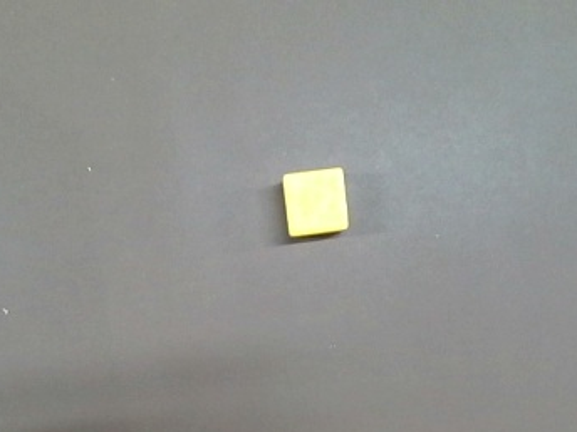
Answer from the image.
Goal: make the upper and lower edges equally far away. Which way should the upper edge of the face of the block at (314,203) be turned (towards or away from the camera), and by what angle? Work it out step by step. Normal (right, down, forward): (-0.04, -0.08, -1.00)
Result: Turn it 6° towards the camera.
